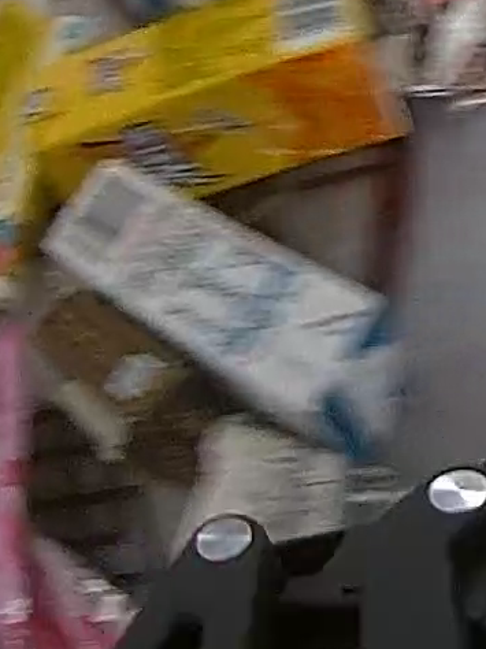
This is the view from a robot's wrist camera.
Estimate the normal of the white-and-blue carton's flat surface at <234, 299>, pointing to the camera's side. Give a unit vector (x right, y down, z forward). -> (-0.34, -0.44, -0.83)
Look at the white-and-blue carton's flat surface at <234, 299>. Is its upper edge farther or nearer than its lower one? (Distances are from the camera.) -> Farther.
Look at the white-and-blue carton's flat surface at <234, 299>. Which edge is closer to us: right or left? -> Right.
